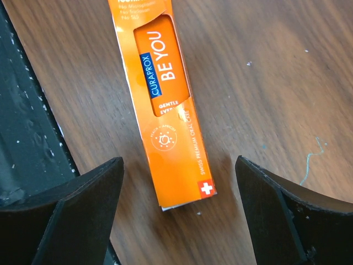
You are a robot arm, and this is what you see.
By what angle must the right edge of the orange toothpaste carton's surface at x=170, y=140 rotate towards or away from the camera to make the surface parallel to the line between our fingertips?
Turn it away from the camera by 2 deg.

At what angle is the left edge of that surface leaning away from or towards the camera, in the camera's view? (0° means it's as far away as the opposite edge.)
Away by 5 deg.

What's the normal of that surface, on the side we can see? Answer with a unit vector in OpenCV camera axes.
x=-0.06, y=-0.10, z=-0.99

